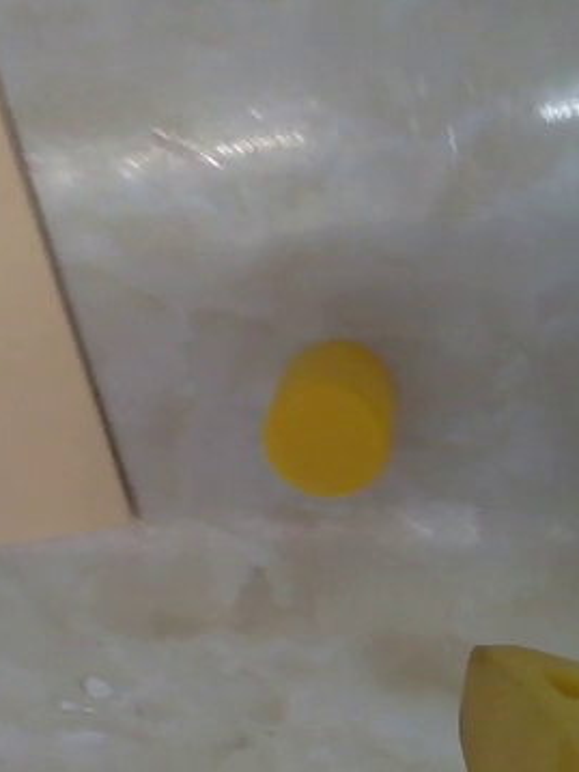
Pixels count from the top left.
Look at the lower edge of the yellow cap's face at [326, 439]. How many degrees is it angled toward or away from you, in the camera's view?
21 degrees away from me
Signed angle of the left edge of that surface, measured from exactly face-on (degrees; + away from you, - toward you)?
6
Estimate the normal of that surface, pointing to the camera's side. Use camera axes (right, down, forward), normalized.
(-0.14, 0.30, -0.94)
